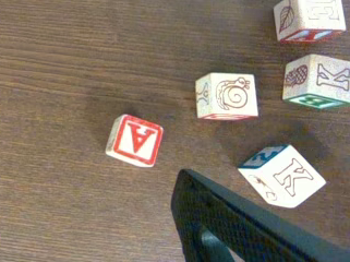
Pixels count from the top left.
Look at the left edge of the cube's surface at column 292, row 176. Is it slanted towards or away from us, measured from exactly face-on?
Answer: Towards us
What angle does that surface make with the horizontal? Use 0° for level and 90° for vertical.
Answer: 2°
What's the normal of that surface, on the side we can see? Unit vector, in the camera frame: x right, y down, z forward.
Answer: [0.30, -0.09, -0.95]
